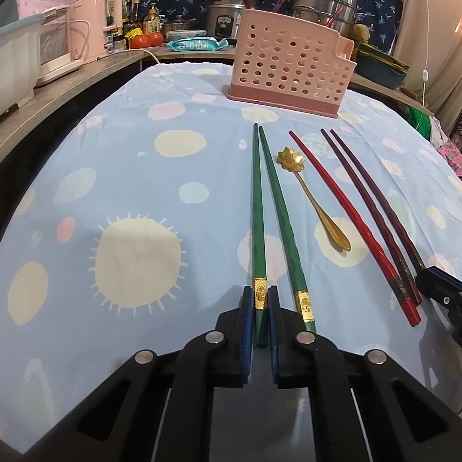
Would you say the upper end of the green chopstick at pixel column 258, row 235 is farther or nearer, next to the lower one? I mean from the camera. Farther.
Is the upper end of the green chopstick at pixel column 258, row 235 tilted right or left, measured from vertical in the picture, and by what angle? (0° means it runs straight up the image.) 2° left.
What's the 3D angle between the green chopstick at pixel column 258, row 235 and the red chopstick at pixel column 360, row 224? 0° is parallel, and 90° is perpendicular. 17°.
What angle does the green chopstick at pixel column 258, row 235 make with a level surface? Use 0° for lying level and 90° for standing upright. 2°.
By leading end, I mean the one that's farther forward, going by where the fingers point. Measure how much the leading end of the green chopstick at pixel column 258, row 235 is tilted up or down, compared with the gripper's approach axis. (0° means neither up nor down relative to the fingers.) 36° up.
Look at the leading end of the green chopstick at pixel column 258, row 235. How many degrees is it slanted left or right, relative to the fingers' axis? 2° left.
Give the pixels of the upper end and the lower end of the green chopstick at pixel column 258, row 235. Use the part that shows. column 255, row 123 and column 261, row 347
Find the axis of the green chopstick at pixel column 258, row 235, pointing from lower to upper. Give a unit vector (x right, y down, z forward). (0.05, -0.78, 0.63)
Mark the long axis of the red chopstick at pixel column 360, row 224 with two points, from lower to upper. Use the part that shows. column 417, row 324 and column 289, row 131
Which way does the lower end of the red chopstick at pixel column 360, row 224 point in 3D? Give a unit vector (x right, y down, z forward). (0.25, 0.77, -0.59)
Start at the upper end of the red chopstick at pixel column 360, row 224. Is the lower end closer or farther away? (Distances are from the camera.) Closer.
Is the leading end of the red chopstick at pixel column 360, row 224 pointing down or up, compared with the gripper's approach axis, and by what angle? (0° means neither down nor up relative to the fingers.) 39° up.
